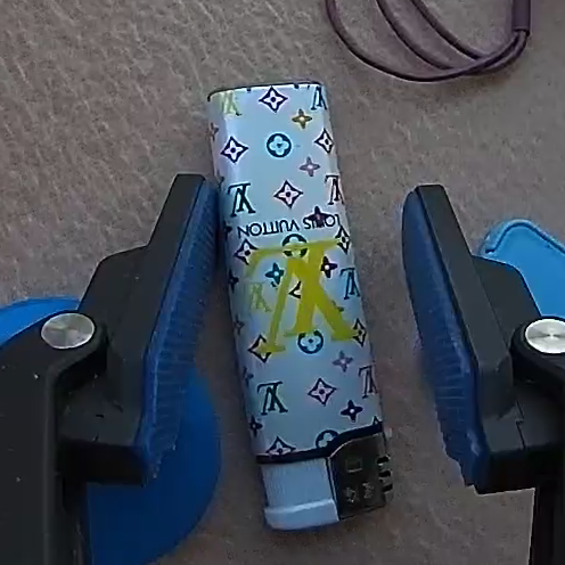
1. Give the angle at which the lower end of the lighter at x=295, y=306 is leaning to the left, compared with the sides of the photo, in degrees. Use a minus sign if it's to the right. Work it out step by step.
Ends: lower x=331, y=524; upper x=263, y=84
Result: -9
